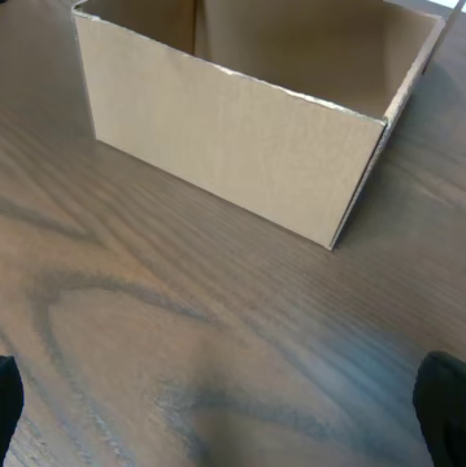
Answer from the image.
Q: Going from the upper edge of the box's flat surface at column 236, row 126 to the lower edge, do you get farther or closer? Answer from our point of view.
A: Farther
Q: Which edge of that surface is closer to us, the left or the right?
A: The right edge
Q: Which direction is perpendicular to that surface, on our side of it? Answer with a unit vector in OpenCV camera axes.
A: [-0.49, 0.67, -0.56]
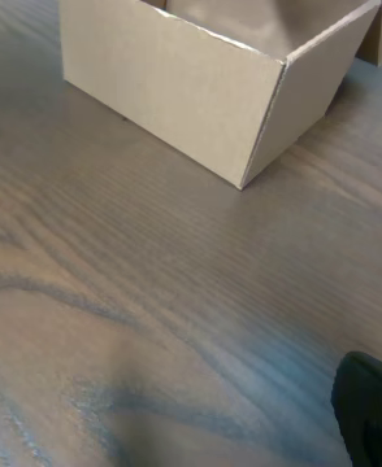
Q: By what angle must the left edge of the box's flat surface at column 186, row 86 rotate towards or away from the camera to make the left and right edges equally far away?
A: Turn it 40° towards the camera
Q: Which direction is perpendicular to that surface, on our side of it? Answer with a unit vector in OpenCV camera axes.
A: [-0.60, 0.56, -0.57]
